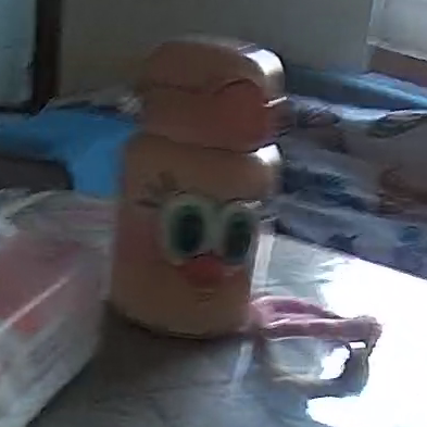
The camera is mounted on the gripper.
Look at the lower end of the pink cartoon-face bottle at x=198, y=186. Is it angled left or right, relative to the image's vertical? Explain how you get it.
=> Ends: lower x=171, y=333; upper x=222, y=39
Result: Left
